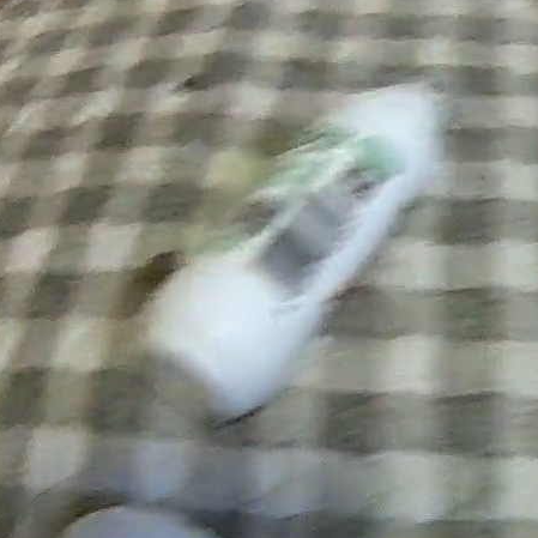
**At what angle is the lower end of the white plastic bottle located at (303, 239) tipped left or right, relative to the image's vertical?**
37 degrees left

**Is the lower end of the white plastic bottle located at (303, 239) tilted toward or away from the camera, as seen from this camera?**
toward

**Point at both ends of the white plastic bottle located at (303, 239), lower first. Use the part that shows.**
(190, 399) and (426, 86)

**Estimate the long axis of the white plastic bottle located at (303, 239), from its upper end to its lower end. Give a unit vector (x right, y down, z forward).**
[-0.54, 0.73, -0.42]

